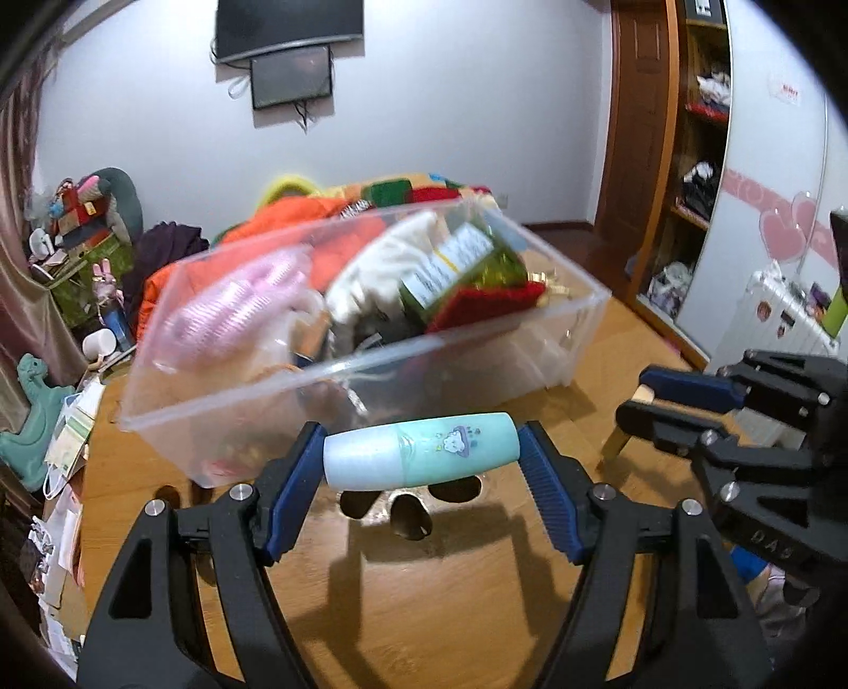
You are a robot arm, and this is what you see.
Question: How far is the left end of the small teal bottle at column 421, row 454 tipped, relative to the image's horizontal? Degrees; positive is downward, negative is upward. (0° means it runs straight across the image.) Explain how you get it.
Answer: Ends: left column 323, row 466; right column 517, row 435
Result: 9

